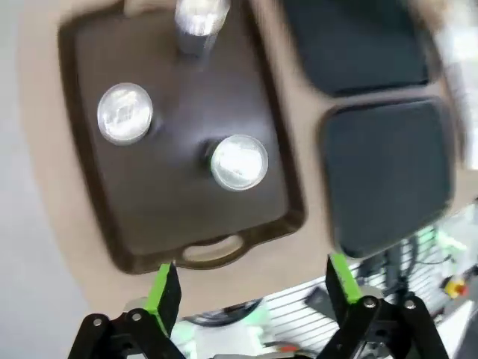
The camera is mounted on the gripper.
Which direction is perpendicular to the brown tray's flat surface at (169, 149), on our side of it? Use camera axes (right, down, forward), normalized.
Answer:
[0.19, 0.14, -0.97]
